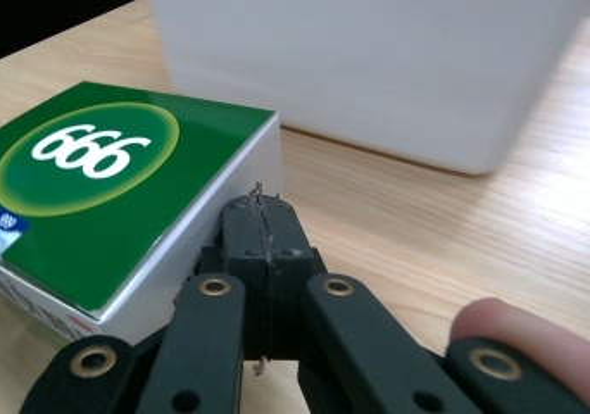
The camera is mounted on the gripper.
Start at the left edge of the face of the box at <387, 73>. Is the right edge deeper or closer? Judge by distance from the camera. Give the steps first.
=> Normal (right, down, forward): x=-0.50, y=0.63, z=-0.60
Result: closer
